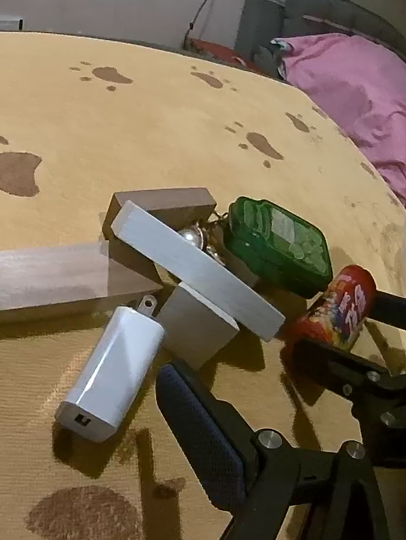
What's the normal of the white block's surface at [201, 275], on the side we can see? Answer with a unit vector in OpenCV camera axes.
(0.31, 0.26, -0.92)
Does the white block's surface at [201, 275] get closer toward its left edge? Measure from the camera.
Yes.
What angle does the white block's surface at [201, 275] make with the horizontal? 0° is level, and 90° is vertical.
53°.
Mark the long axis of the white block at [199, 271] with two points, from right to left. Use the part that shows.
[277, 331] and [117, 214]
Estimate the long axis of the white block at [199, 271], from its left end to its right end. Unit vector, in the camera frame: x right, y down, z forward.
(0.75, 0.52, 0.40)
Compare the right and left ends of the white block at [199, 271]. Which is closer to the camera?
Left.
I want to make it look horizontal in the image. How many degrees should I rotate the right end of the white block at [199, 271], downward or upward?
Turn it 36° up.
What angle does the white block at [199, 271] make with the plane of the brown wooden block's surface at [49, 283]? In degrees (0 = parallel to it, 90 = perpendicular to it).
14°.
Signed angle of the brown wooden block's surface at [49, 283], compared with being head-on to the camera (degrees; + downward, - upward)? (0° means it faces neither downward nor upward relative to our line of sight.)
-32
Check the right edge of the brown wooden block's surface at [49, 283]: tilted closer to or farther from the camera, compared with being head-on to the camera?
Farther.
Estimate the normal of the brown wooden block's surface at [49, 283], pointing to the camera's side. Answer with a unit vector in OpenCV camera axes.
(0.45, -0.55, -0.70)
